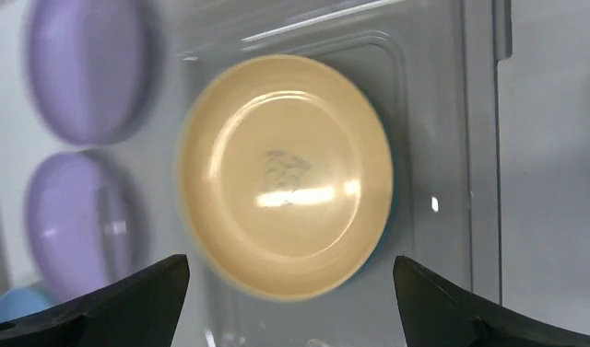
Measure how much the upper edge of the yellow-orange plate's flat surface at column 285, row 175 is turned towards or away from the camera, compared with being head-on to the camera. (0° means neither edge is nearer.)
1 degree towards

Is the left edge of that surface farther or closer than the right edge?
Farther

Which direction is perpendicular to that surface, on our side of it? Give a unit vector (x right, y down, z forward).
(-0.38, 0.00, -0.93)

